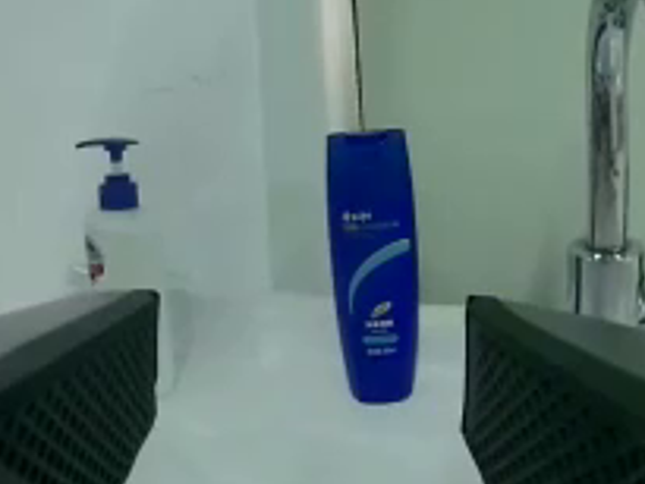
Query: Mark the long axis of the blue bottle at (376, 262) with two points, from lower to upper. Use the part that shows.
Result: (382, 403) and (368, 131)
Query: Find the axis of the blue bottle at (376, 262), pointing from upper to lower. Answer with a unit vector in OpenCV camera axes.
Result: (0.06, 0.96, 0.26)
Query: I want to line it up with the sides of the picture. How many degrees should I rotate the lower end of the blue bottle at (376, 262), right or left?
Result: turn it left by 3°
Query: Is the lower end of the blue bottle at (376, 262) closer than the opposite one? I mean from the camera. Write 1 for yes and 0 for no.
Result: 0
